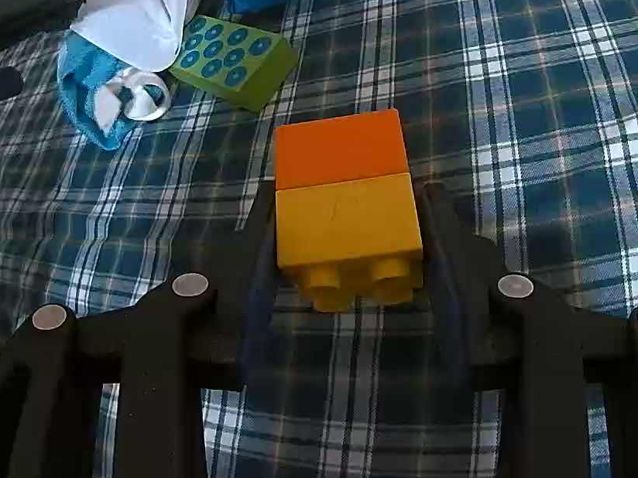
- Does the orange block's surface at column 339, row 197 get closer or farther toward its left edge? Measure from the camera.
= farther
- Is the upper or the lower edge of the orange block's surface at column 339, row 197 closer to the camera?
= lower
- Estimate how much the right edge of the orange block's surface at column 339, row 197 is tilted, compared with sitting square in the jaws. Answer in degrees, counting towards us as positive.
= 9
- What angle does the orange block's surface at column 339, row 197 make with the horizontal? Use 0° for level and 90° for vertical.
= 12 degrees
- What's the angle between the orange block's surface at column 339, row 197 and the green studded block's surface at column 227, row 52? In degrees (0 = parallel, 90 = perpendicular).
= 11 degrees
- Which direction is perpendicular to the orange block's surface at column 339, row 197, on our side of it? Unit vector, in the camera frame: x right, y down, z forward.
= x=-0.21, y=-0.32, z=-0.92
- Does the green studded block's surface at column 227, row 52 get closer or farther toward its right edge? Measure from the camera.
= closer
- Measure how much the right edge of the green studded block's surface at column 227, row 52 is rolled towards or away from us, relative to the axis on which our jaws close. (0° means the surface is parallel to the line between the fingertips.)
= 20 degrees towards
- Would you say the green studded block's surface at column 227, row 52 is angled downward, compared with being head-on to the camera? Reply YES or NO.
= NO
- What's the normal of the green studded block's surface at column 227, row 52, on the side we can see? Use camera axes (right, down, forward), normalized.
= x=-0.39, y=-0.27, z=-0.88
